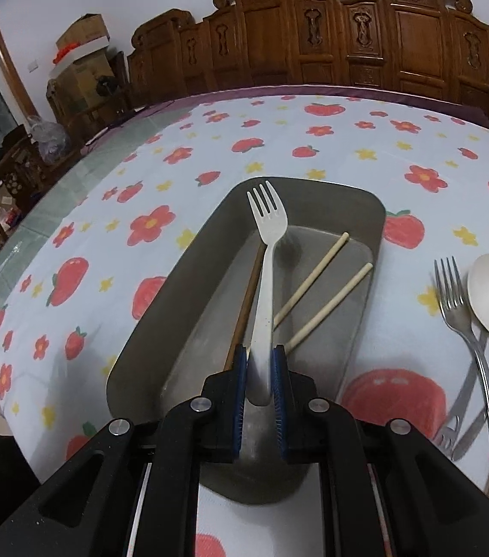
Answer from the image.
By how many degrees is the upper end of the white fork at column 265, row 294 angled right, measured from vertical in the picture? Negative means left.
4
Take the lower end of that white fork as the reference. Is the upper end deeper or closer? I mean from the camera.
deeper
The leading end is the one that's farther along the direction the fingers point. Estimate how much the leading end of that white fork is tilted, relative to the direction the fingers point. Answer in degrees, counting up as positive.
34
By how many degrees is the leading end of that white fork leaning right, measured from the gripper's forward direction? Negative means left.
5
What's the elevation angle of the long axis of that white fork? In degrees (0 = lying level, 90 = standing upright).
8°
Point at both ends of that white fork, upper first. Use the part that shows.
column 274, row 181 and column 256, row 406
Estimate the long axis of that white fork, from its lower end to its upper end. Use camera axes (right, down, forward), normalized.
x=0.11, y=-0.72, z=0.68
